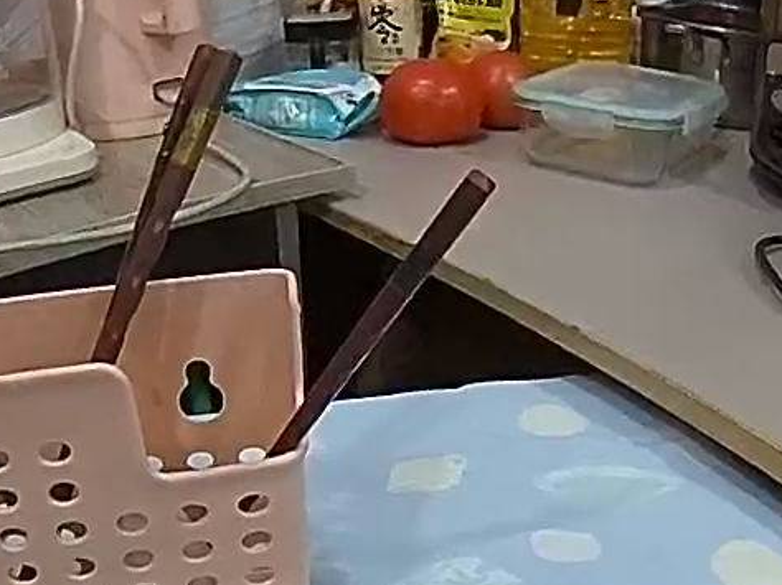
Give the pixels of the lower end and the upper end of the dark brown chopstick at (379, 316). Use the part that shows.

(273, 459) and (487, 175)

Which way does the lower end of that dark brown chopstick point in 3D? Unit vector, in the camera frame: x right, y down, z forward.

x=-0.50, y=0.67, z=0.55

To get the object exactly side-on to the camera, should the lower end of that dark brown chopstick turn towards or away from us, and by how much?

turn it 36° towards us

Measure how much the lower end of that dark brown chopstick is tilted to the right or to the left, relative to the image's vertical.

37° to the left

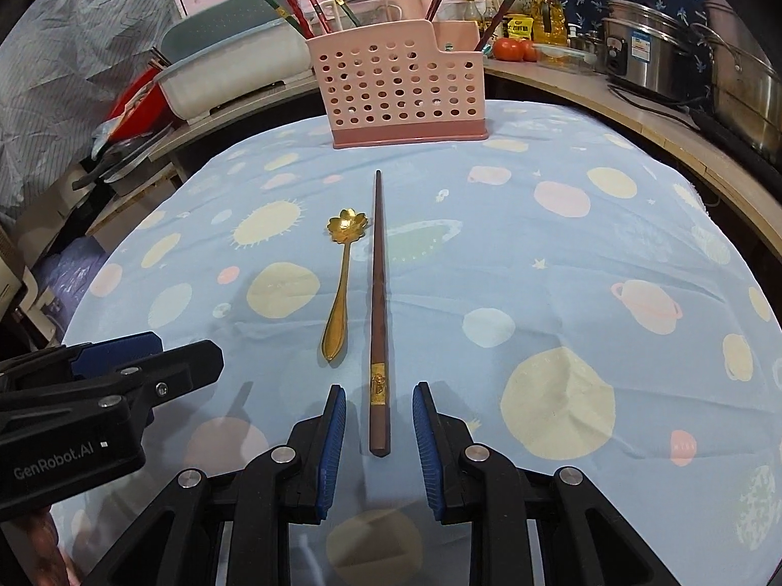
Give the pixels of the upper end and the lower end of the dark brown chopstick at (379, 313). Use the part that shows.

(378, 170) and (379, 457)

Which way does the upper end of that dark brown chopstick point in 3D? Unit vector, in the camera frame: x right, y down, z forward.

x=-0.03, y=-0.71, z=0.71

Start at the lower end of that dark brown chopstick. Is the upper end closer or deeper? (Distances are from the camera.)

deeper

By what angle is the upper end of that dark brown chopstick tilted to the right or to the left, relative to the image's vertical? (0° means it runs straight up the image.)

0°

